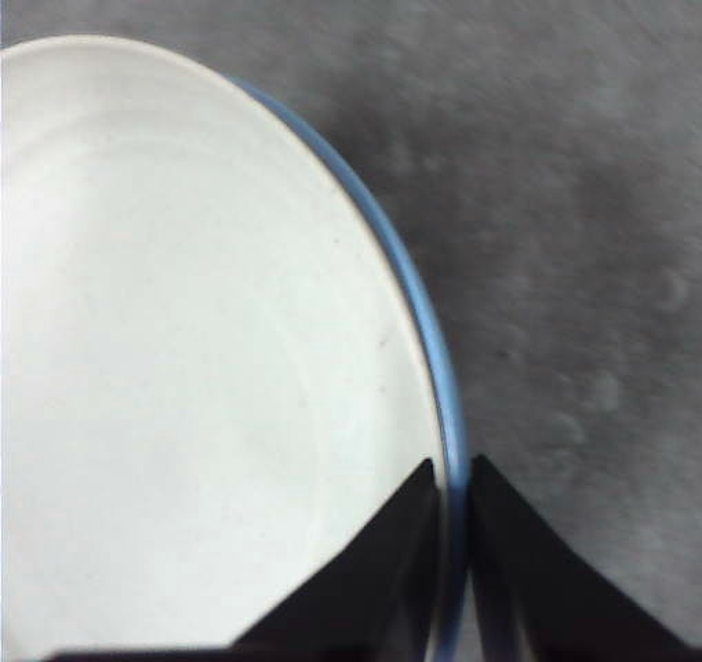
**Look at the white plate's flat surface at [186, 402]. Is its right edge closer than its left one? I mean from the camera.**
yes

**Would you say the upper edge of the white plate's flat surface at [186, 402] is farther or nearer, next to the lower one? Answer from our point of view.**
nearer

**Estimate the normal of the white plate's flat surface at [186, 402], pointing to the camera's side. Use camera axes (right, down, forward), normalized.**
[-0.48, 0.08, -0.87]

